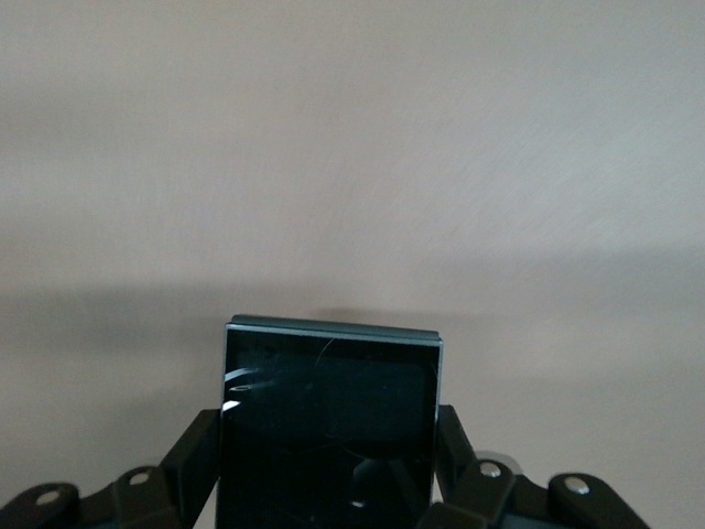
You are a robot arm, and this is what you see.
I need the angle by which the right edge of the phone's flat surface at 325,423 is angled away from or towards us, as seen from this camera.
Towards by 7°.

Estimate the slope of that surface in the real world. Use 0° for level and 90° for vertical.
3°.

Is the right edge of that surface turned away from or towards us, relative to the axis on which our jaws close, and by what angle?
Towards by 3°.

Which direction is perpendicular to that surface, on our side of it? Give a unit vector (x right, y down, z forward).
(-0.05, 0.00, -1.00)

